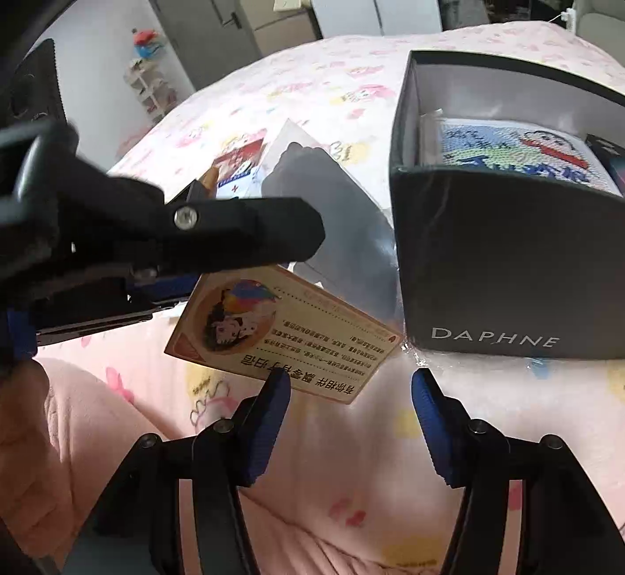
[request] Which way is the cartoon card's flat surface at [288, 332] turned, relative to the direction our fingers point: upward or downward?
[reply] Down
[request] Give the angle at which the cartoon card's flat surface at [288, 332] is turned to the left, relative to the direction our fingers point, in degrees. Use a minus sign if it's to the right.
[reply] -25
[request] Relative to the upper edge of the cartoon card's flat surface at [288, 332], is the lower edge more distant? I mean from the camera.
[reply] Yes
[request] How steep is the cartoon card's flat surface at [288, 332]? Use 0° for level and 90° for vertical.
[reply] 69 degrees
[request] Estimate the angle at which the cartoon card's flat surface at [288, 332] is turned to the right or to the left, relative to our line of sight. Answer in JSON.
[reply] {"direction": "right", "degrees": 17}
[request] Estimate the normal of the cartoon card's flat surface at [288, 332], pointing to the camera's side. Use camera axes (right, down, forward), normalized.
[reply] [0.29, 0.46, -0.84]
